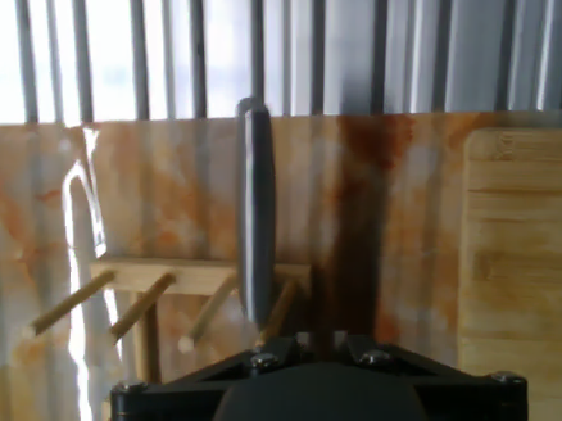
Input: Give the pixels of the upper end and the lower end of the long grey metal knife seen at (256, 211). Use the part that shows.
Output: (254, 98) and (257, 326)
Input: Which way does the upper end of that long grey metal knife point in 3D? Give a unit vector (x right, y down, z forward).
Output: x=-0.01, y=-0.97, z=-0.24
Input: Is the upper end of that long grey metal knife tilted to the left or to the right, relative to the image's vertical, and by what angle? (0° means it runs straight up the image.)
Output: to the left by 1 degree
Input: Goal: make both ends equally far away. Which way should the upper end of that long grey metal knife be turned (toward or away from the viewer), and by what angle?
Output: turn it away from the viewer by 15 degrees
